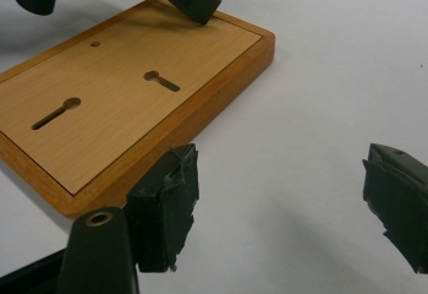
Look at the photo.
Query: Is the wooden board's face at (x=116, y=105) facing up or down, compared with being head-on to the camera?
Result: up
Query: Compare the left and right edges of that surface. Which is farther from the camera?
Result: left
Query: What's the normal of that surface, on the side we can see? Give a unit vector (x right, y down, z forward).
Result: x=-0.11, y=-0.58, z=-0.81
